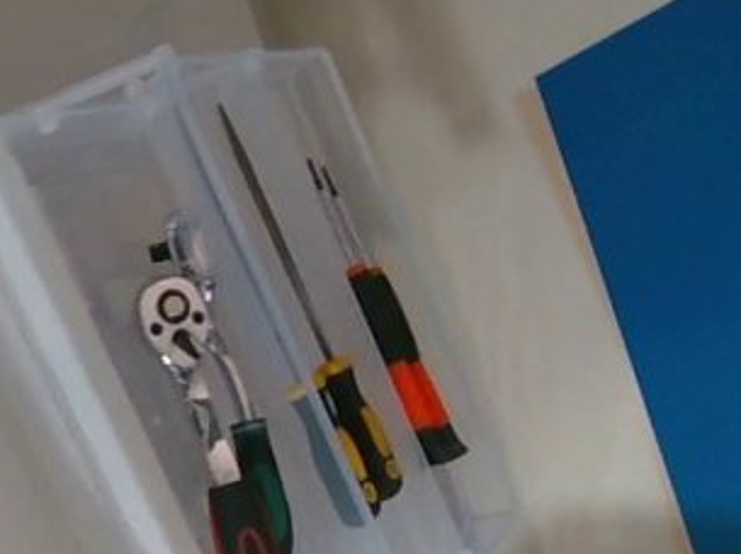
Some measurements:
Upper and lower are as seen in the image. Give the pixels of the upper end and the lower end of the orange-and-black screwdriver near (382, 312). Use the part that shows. (312, 157) and (450, 462)
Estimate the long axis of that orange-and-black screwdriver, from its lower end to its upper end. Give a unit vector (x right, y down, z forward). [-0.43, -0.90, 0.05]
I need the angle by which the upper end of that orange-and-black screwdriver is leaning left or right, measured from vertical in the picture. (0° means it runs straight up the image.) 24° left
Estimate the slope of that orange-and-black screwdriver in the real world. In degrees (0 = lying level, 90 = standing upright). 2°
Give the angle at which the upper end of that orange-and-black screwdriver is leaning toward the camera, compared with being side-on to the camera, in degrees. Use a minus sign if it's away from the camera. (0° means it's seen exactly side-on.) -1
